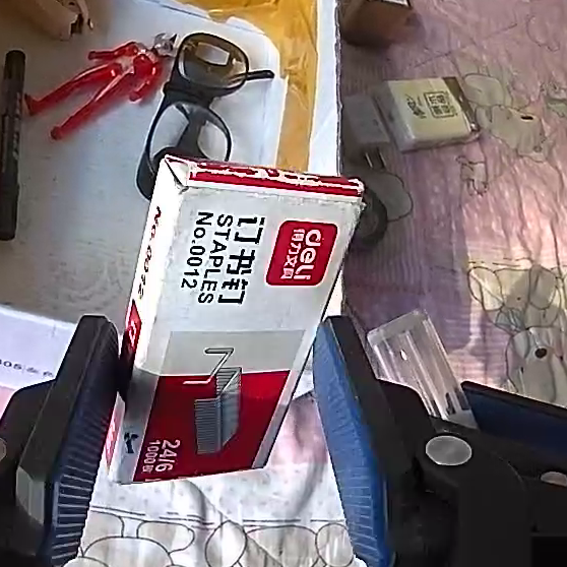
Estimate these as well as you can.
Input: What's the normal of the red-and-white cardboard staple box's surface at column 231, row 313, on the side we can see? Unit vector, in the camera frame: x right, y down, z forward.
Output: [0.43, 0.48, -0.77]
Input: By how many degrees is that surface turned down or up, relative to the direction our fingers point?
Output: 5° down
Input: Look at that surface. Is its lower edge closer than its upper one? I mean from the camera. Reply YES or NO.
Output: NO
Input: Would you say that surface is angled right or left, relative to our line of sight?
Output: right
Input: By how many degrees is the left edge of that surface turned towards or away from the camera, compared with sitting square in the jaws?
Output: 19° towards
